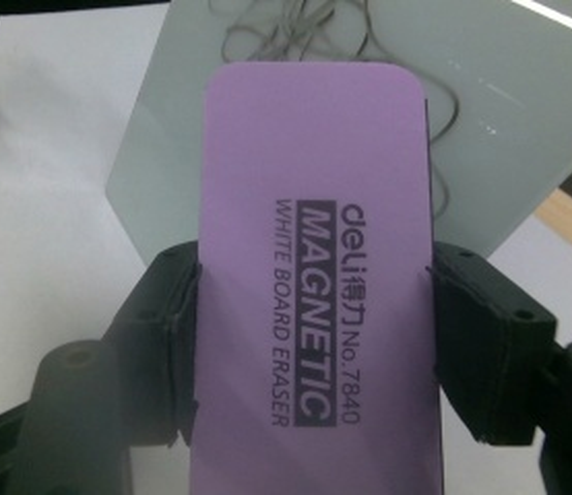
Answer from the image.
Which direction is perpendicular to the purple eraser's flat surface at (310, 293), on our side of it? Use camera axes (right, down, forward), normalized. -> x=-0.02, y=-0.10, z=-0.99
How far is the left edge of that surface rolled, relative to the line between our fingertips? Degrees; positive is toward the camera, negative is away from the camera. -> -3
